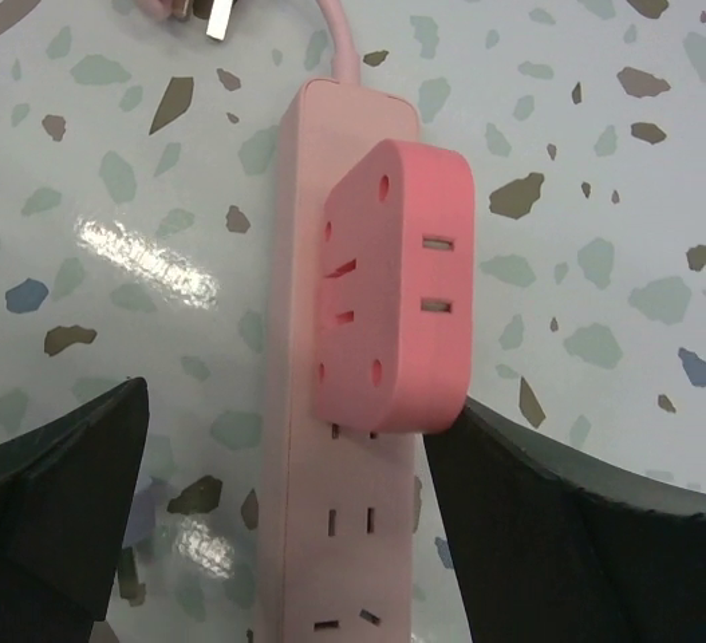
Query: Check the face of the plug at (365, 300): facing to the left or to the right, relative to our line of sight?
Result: Left
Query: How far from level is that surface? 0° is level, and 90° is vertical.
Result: 75°
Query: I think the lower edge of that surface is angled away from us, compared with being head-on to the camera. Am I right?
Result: Nope
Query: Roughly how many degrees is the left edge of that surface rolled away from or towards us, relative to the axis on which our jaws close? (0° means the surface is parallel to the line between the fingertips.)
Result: 73° away
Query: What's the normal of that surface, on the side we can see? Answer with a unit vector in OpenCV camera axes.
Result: [-0.92, -0.07, -0.39]
